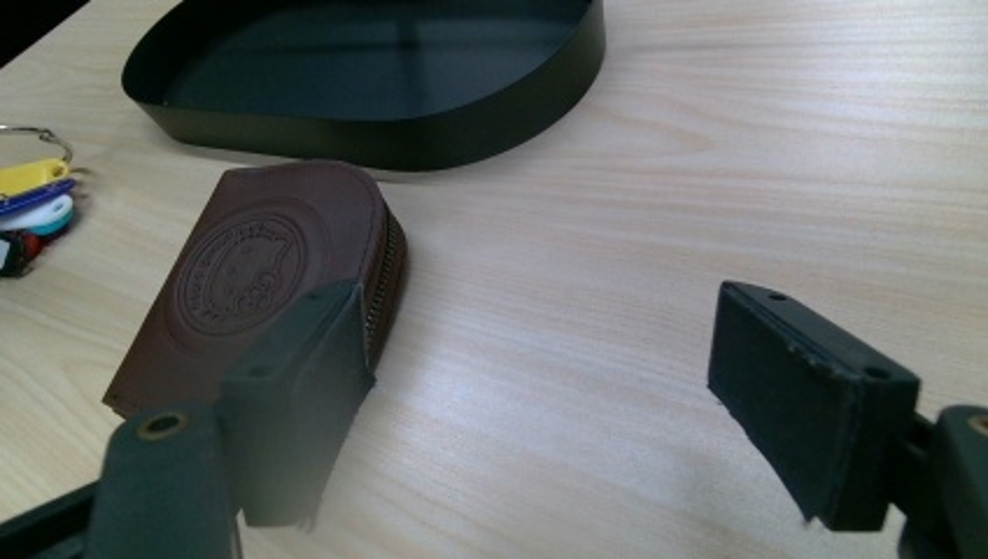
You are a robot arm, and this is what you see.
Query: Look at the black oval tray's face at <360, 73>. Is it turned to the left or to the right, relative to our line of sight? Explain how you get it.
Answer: Normal (right, down, forward): x=-0.27, y=-0.53, z=-0.81
Result: to the left
